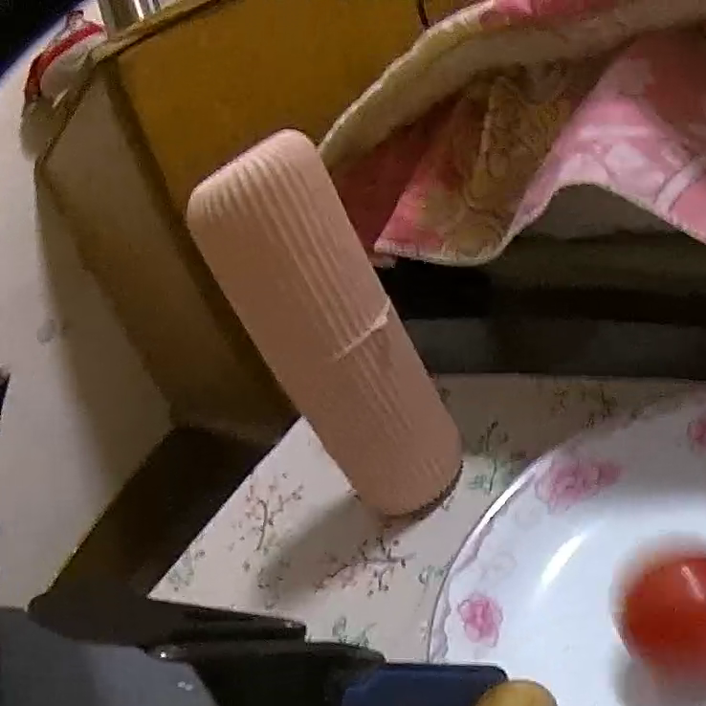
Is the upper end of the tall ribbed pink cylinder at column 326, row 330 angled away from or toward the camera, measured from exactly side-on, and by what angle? toward the camera by 19 degrees
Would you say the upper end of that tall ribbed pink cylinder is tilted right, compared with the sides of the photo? no
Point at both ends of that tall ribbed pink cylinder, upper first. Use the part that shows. column 241, row 154 and column 427, row 505
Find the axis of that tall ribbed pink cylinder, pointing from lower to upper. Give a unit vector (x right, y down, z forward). x=-0.48, y=-0.81, z=-0.35
